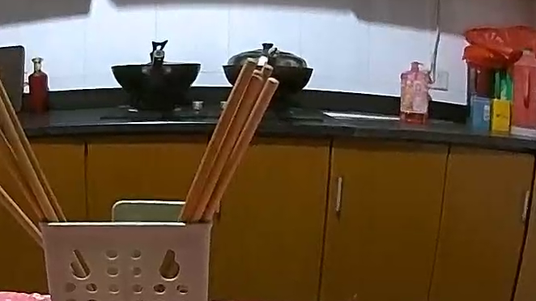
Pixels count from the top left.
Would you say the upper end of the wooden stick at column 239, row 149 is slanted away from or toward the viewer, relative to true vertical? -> Toward
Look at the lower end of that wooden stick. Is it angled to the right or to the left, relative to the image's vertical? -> Left
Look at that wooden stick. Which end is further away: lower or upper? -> Lower
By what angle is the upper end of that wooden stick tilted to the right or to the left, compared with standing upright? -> Right by 22°
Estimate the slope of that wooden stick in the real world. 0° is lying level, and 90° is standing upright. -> 61°
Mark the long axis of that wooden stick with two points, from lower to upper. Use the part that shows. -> column 205, row 221 and column 273, row 77
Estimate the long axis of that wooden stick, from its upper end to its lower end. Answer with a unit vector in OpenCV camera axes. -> x=-0.42, y=0.82, z=0.40
